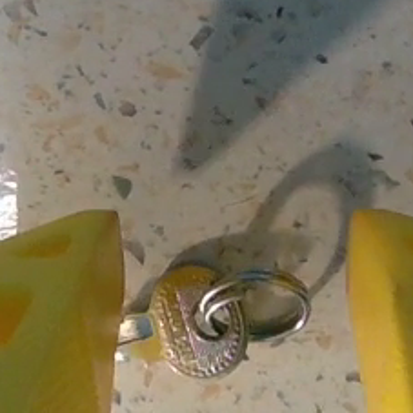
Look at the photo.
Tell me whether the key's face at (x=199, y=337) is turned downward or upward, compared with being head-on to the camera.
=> Down
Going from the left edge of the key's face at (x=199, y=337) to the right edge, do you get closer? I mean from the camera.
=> Yes
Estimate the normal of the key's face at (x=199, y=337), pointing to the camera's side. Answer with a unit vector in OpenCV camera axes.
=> [-0.13, 0.54, -0.83]
